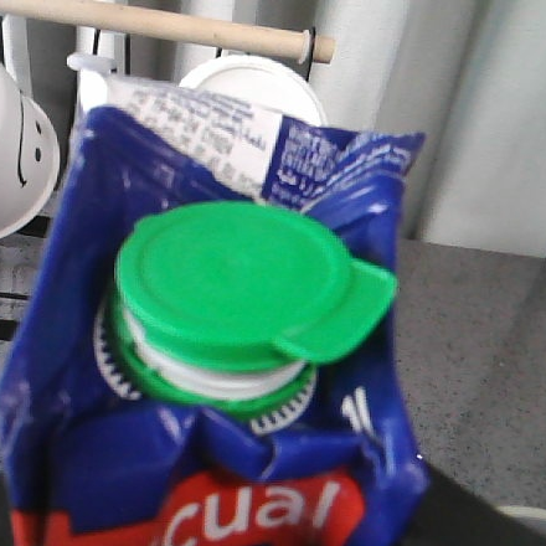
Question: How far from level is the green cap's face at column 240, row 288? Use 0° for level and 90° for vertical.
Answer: 15°.

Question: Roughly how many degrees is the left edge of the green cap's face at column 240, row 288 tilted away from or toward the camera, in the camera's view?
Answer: Toward by 7°.

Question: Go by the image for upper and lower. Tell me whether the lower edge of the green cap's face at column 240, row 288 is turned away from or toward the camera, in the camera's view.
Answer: Toward.

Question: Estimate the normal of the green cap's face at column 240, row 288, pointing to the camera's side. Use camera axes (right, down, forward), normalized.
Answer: [0.12, -0.70, -0.70]

